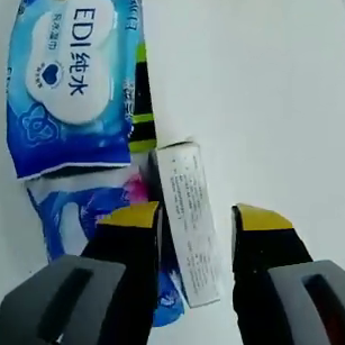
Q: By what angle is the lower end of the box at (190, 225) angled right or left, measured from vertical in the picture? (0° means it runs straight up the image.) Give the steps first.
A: Ends: lower (205, 305); upper (177, 143)
Result: 10 degrees right.
